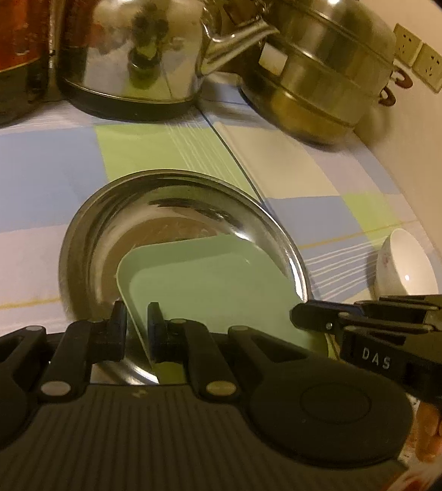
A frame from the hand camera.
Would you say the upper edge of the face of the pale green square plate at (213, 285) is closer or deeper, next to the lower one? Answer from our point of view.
Deeper.
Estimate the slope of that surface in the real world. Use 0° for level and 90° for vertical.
2 degrees.
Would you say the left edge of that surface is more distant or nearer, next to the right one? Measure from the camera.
Nearer.
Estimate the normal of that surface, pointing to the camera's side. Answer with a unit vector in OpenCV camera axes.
[0.39, -0.49, -0.78]
